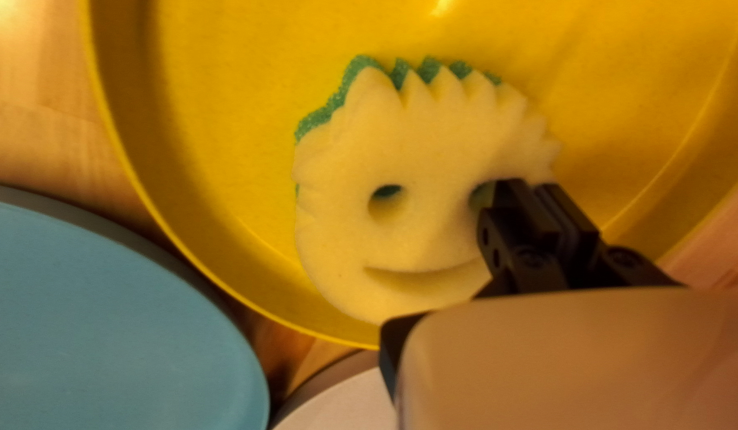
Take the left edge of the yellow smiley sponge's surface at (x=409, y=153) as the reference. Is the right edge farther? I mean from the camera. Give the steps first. Normal (right, down, forward): [0.17, 0.45, -0.88]
Result: yes
